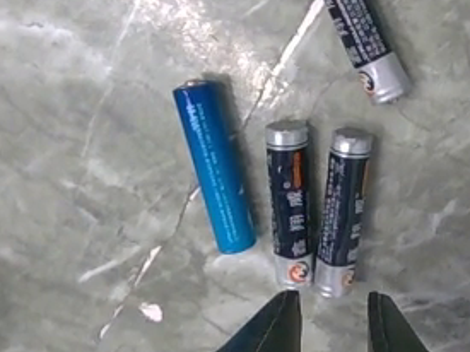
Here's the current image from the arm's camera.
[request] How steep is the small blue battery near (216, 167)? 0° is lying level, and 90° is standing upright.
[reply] 2 degrees
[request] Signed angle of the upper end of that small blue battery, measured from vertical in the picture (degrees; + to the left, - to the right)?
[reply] 15
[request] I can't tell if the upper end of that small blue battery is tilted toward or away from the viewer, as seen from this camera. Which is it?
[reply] Toward the viewer
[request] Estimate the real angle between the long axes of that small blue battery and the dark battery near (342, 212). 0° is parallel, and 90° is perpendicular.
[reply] 19 degrees
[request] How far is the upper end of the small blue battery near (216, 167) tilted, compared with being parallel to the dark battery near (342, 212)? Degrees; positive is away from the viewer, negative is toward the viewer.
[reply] 12
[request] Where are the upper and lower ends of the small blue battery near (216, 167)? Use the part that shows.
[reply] (194, 80) and (238, 252)
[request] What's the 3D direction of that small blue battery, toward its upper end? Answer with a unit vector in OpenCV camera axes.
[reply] x=-0.23, y=-0.95, z=-0.22
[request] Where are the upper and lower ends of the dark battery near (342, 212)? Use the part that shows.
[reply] (353, 128) and (332, 296)
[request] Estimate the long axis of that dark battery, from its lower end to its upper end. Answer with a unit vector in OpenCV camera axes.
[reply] x=0.04, y=-0.91, z=-0.41
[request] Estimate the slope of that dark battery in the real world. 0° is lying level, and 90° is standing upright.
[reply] 3 degrees
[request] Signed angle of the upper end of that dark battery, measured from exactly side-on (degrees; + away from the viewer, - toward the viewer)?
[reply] -27
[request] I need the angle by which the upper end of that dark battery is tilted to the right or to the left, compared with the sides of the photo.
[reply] 7 degrees to the right
